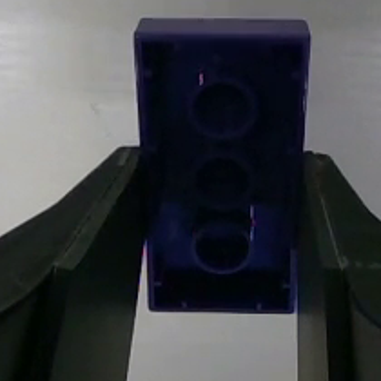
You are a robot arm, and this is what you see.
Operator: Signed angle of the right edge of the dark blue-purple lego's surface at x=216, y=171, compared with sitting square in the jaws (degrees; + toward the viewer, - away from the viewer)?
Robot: -1
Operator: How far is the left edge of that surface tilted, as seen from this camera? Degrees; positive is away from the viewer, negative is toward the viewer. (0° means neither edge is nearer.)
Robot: 2
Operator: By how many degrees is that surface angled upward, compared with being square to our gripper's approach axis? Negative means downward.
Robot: 29
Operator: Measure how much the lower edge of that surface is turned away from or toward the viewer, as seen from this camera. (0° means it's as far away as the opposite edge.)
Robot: 28 degrees away from the viewer
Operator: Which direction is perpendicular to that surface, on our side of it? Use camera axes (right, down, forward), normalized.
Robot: [-0.06, 0.49, -0.87]
